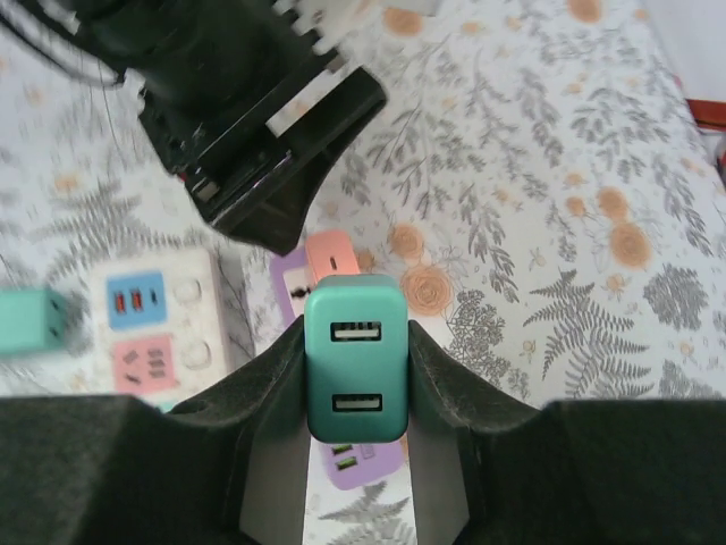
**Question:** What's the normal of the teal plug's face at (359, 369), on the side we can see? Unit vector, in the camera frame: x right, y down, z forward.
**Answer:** (-0.01, 0.05, -1.00)

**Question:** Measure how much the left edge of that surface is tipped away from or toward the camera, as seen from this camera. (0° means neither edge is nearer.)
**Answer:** 1° away

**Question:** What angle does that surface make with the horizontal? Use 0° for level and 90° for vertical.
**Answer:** 21°

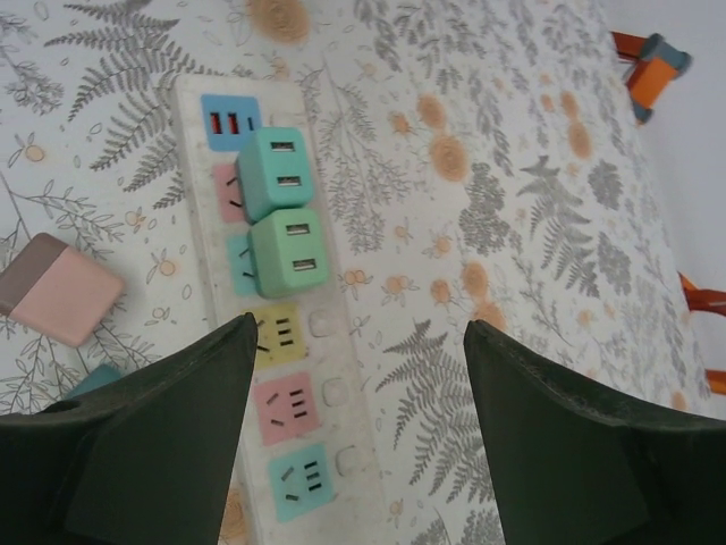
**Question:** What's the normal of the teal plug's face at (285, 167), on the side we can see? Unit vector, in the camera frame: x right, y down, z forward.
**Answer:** (0.48, -0.14, -0.86)

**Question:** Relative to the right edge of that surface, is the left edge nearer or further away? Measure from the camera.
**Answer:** Nearer

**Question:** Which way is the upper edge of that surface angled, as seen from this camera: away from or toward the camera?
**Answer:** Away

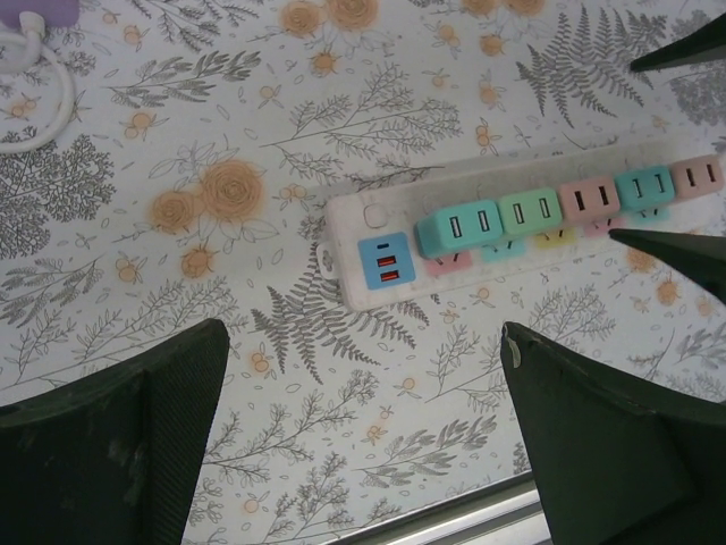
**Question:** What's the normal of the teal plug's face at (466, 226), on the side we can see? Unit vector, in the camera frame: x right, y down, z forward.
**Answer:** (0.16, -0.02, -0.99)

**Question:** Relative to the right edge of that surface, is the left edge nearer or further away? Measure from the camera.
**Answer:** Nearer

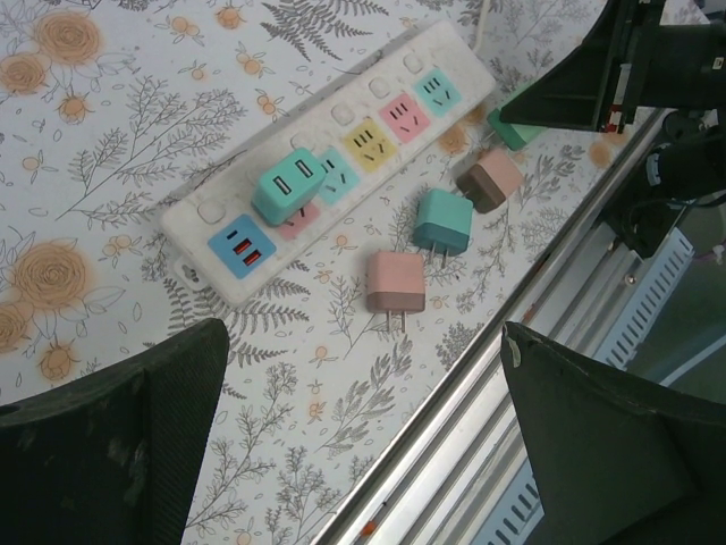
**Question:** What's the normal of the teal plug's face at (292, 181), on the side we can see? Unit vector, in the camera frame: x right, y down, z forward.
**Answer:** (0.34, -0.17, -0.93)

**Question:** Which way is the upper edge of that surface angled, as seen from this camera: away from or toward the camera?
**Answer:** Away

